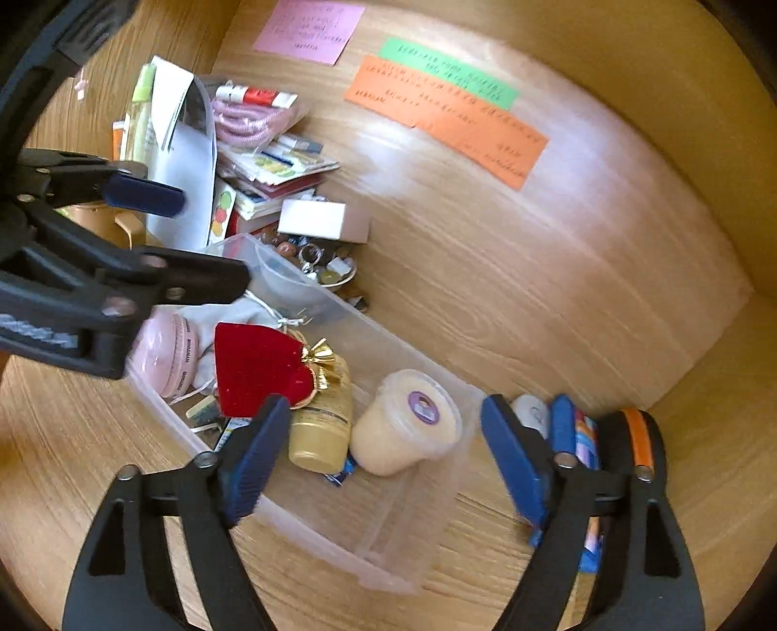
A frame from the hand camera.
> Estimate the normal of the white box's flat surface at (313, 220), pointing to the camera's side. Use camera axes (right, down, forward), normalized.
[-0.28, 0.22, -0.94]
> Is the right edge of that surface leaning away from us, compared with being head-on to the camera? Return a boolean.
false
